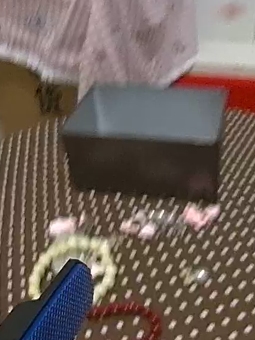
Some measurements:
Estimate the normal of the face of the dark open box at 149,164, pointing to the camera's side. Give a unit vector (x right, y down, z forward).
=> [-0.27, 0.62, -0.74]
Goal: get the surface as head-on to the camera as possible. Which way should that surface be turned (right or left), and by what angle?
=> turn it right by 16°
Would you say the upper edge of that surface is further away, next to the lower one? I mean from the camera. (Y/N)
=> N
